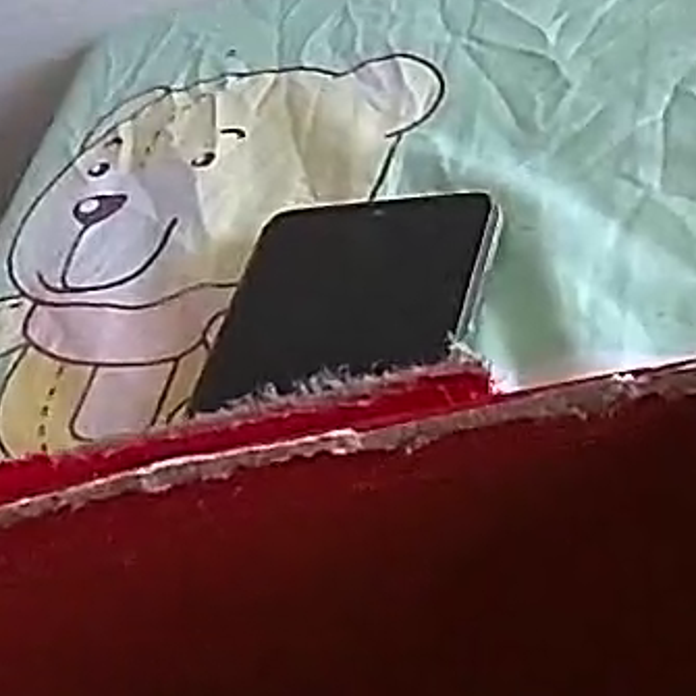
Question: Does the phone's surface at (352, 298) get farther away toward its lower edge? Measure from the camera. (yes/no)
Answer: No

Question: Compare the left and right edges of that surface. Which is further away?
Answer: Left

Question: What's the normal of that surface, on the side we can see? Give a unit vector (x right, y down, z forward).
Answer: [-0.30, -0.72, -0.63]

